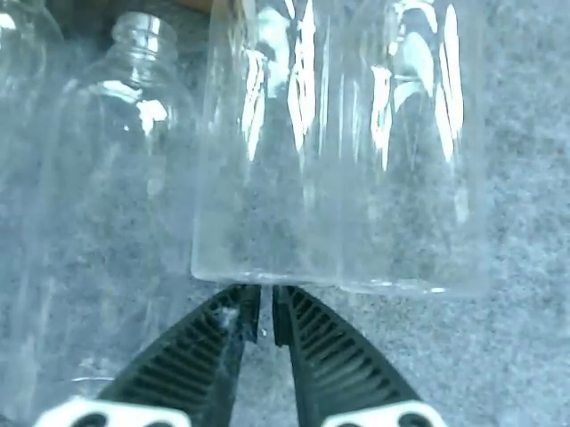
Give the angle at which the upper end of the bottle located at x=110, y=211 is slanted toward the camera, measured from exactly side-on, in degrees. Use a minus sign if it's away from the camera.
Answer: -5
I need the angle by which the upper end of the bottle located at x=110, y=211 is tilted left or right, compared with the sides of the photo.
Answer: 12 degrees right.
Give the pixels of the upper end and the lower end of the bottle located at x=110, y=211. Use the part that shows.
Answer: x=153, y=16 and x=65, y=421
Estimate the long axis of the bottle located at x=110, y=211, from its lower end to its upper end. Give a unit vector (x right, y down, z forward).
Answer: [0.15, -0.98, 0.13]
